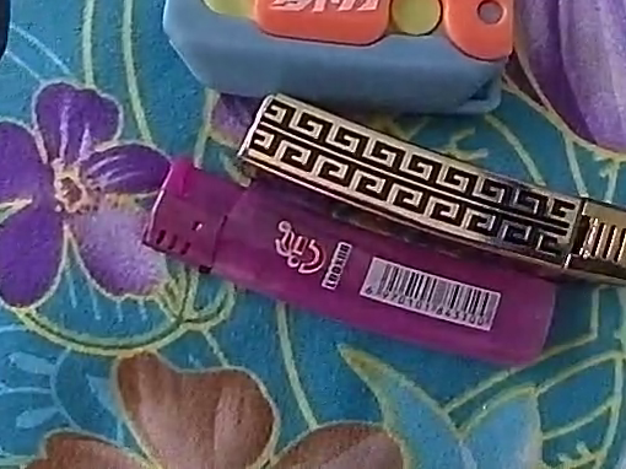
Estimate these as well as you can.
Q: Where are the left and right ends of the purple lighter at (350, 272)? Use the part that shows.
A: (156, 193) and (553, 327)
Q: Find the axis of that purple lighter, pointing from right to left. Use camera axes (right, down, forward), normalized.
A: (-0.93, -0.37, -0.06)
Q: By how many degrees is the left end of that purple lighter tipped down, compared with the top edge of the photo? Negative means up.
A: -19
